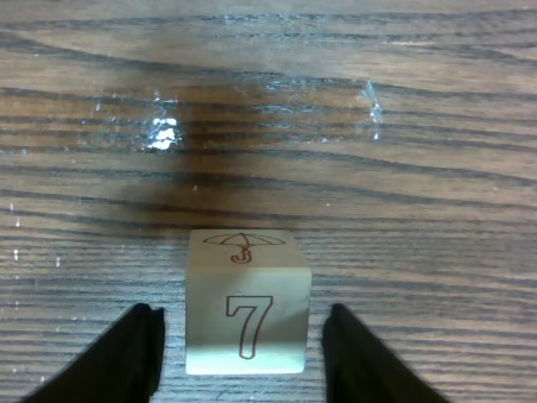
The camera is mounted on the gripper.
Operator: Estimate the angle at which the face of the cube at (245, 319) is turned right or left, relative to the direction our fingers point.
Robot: Right by 2°
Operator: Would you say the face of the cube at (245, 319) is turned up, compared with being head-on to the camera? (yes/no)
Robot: No
